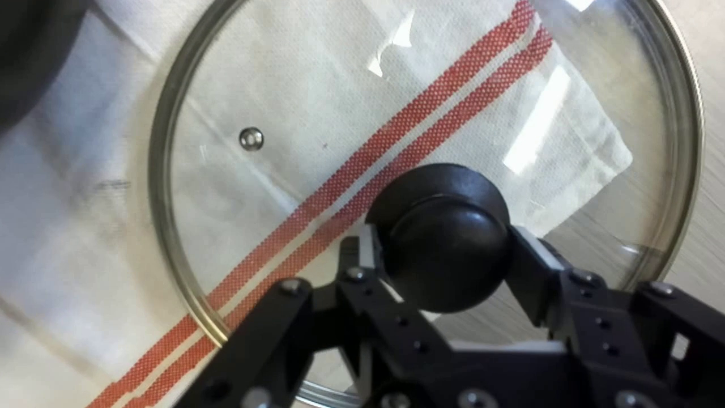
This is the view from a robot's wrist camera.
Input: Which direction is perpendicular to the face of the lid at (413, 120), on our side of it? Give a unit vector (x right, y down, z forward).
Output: [0.02, 0.33, -0.94]
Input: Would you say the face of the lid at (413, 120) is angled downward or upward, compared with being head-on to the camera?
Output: down
